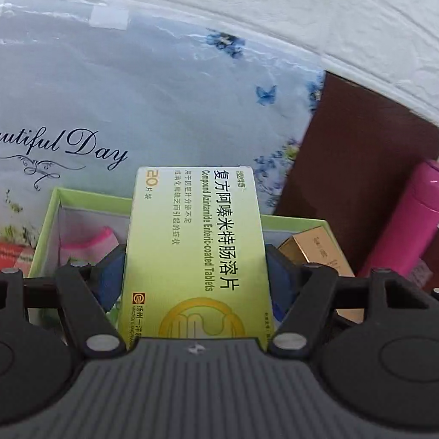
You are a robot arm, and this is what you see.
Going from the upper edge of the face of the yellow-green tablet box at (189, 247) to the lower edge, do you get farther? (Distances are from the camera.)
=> no
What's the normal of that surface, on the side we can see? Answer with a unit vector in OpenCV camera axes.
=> x=0.05, y=-0.53, z=-0.85
